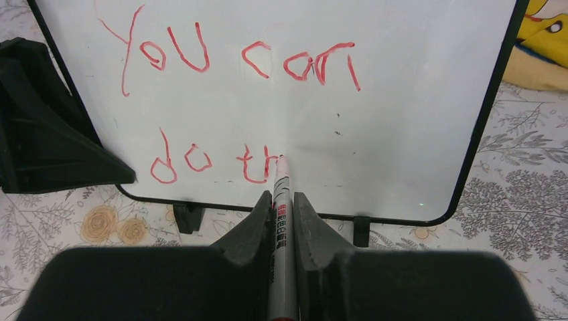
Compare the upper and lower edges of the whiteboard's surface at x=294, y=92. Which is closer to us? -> The upper edge
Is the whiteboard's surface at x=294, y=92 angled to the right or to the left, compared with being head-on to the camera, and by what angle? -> To the left by 9 degrees
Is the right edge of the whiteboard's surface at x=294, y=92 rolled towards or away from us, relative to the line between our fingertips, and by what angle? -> Towards us by 10 degrees
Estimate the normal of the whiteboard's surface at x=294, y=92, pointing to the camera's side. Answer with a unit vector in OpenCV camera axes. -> x=-0.18, y=0.53, z=-0.83
